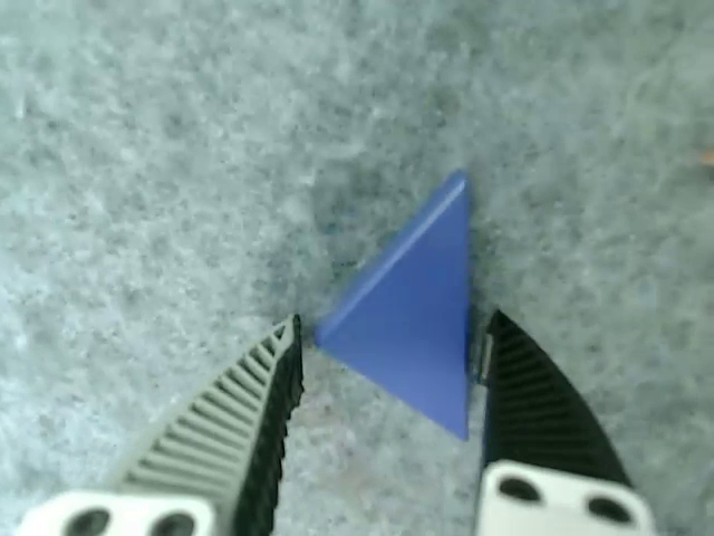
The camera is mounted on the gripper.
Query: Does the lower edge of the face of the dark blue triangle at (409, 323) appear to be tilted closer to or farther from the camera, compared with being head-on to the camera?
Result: Farther.
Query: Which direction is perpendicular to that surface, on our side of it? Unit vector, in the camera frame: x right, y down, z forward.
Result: (0.06, 0.39, -0.92)
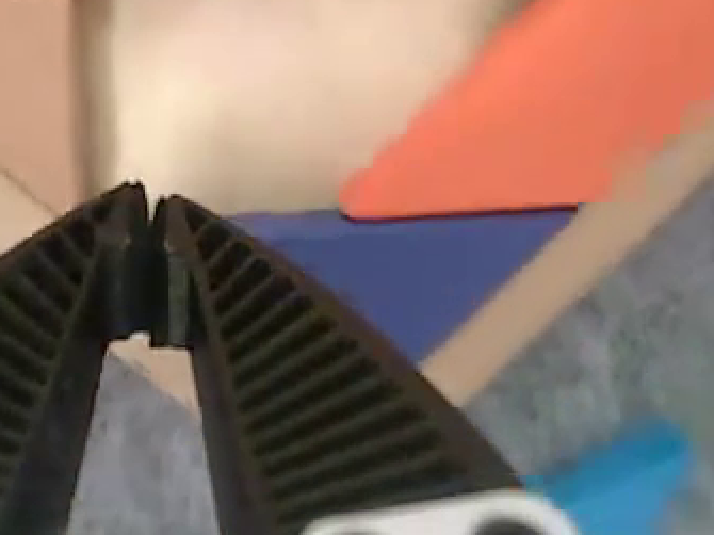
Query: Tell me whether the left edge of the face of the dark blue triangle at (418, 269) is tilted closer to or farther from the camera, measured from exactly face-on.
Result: Closer.
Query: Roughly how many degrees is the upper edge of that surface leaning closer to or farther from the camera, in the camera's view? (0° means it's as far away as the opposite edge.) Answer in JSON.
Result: {"direction": "closer", "degrees": 24}
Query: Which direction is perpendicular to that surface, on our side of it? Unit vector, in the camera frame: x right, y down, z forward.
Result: (0.19, 0.40, -0.90)
